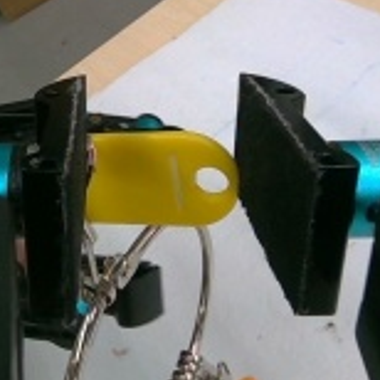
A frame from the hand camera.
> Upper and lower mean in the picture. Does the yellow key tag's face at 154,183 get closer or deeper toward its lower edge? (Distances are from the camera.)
Deeper.
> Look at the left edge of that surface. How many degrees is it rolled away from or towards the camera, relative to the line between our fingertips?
Away from the camera by 8 degrees.
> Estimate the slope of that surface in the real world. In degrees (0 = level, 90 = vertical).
60 degrees.
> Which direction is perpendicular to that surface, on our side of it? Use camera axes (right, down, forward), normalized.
x=0.01, y=0.41, z=-0.91
